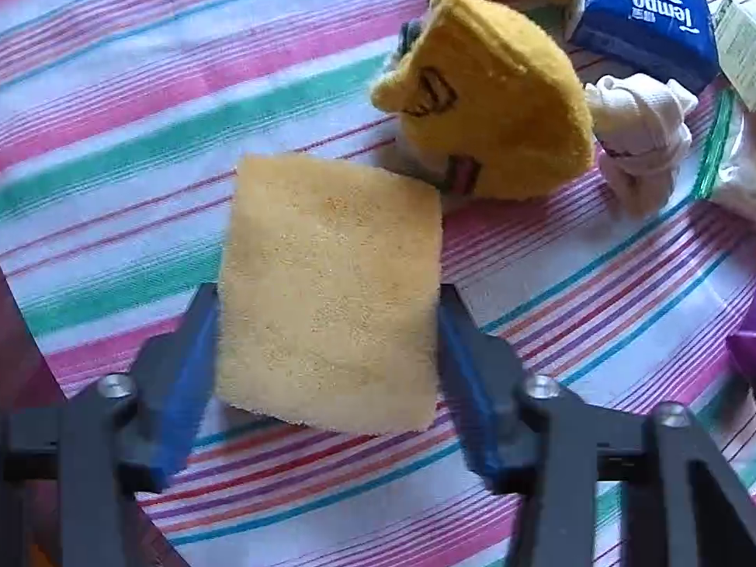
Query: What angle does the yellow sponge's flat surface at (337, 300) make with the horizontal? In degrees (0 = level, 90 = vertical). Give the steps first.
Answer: Normal (right, down, forward): [0.11, -0.15, -0.98]
Up: [0.12, -0.11, -0.99]
Result: 2 degrees
